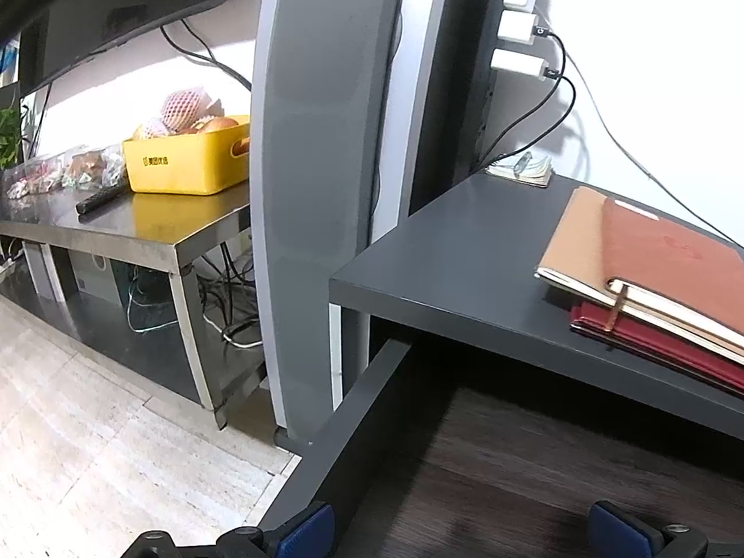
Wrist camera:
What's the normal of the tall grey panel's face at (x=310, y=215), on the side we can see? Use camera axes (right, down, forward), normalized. (-0.46, 0.39, -0.80)
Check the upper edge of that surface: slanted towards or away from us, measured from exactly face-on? Towards.
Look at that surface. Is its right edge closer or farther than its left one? Closer.
